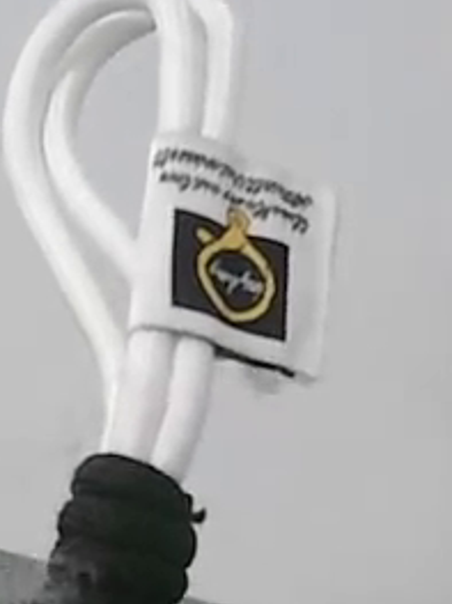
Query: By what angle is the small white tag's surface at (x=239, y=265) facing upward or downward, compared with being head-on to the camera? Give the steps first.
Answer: Normal (right, down, forward): (0.37, -0.21, -0.91)
Result: upward by 15 degrees
